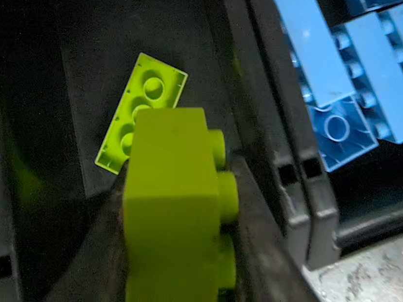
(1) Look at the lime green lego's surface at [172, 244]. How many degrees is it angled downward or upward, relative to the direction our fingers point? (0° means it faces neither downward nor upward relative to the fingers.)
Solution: 16° up
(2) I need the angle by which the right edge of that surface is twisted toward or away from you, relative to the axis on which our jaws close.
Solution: 2° away
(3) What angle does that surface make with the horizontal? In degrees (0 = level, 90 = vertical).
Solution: 24°
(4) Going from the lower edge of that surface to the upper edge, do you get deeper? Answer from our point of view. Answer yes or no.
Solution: No
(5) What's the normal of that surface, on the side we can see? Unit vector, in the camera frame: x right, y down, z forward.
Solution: x=0.09, y=0.57, z=-0.82
